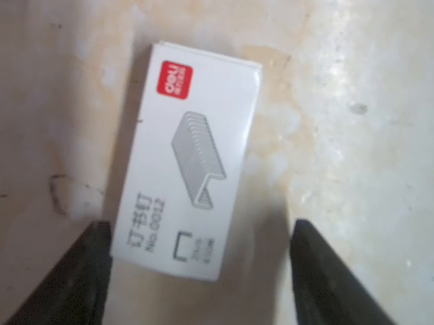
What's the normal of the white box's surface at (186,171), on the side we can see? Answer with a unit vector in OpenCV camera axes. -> (0.04, 0.34, -0.94)
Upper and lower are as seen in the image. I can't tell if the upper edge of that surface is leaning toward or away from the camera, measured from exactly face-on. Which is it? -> toward
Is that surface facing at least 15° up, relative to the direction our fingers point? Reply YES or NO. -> YES
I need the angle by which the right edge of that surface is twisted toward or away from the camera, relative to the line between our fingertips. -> 1° toward
